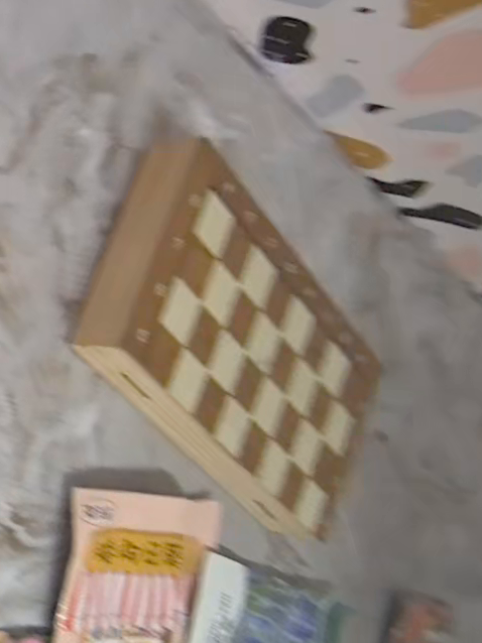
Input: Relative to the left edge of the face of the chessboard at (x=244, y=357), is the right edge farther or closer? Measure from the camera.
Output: Farther.
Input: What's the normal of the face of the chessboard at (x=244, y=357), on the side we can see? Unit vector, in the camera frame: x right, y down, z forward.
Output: x=0.89, y=0.03, z=-0.45
